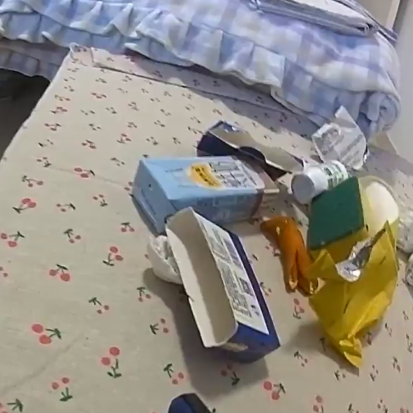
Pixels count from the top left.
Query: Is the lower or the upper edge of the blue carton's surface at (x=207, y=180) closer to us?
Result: the lower edge
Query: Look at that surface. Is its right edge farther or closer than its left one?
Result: farther
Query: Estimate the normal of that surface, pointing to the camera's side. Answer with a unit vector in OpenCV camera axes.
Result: (0.37, -0.72, -0.59)
